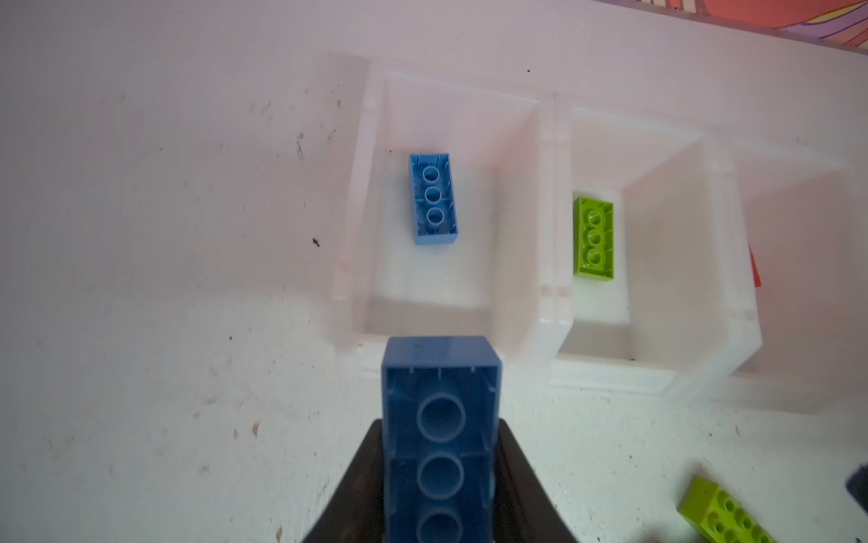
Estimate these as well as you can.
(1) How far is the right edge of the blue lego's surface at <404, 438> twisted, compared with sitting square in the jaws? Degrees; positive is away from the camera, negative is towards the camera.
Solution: 4
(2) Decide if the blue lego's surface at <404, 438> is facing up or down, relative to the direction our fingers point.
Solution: up
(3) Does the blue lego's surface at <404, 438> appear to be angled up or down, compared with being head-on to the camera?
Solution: down
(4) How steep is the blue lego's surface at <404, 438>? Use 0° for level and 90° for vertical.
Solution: 17°
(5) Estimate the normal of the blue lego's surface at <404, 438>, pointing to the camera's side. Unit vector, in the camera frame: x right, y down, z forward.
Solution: x=0.07, y=0.09, z=-0.99
